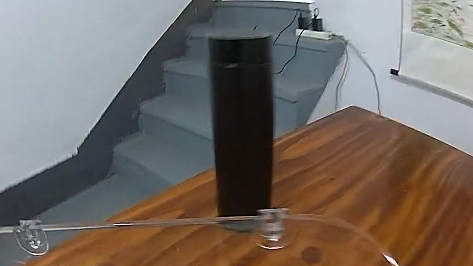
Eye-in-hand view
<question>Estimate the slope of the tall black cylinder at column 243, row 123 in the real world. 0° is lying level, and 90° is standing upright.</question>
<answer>88 degrees.</answer>
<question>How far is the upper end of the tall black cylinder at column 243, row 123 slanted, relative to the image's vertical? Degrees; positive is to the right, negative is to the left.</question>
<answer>0</answer>
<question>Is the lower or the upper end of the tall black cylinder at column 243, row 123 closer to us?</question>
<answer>Upper.</answer>
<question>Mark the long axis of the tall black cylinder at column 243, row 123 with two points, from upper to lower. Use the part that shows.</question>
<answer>column 242, row 31 and column 240, row 217</answer>
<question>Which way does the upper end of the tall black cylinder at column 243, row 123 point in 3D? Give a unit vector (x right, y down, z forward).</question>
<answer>x=0.01, y=-0.92, z=-0.40</answer>
